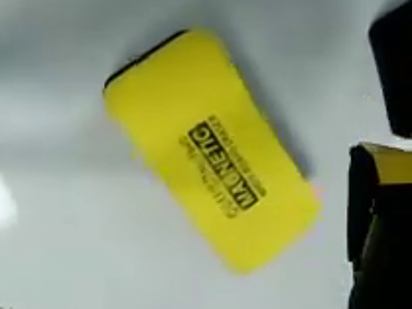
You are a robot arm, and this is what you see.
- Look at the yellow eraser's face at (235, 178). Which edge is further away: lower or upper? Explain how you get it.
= Normal (right, down, forward): (0.23, 0.26, -0.94)
Result: Lower
